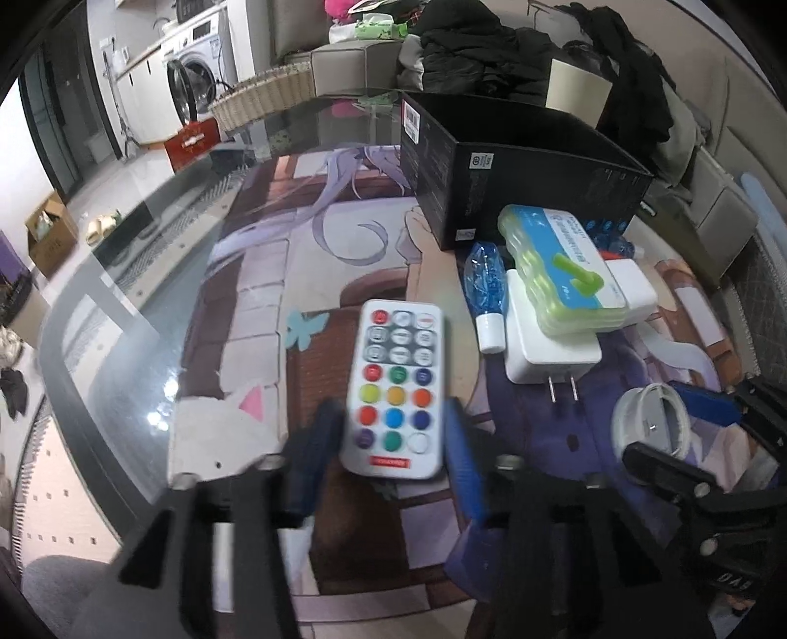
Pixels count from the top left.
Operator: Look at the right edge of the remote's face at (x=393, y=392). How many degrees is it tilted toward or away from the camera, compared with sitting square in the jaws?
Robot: Toward by 1°.
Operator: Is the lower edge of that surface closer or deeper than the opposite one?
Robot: Closer.
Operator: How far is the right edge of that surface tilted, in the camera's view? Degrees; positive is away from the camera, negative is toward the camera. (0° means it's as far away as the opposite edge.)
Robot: 0
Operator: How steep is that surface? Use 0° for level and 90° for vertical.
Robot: 2°.
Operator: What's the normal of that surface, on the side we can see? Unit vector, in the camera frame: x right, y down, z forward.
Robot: [0.00, -0.54, -0.84]
